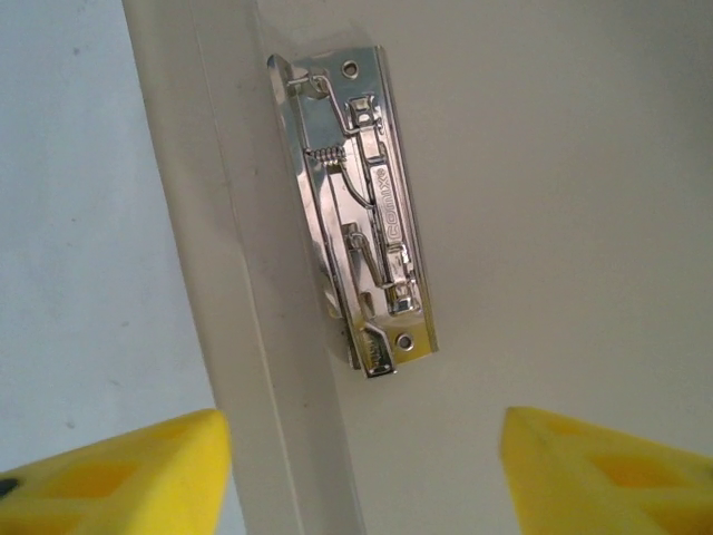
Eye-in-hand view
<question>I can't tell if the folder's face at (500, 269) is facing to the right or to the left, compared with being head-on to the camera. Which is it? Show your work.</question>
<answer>Normal (right, down, forward): (0.08, 0.03, -1.00)
Result: right</answer>
